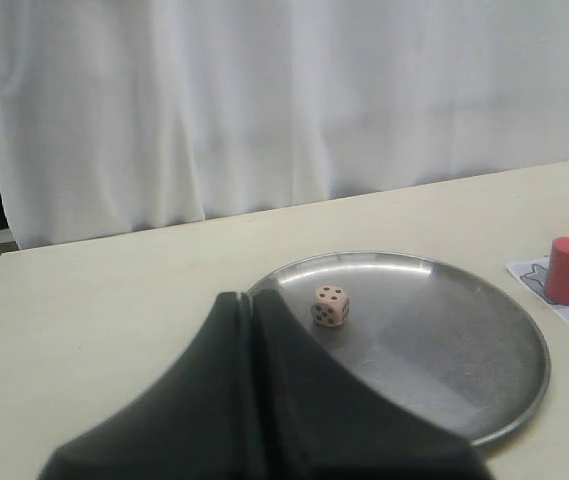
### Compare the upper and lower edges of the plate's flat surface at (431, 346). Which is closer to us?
Lower

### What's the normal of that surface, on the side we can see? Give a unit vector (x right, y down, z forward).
[-0.06, -0.89, -0.46]

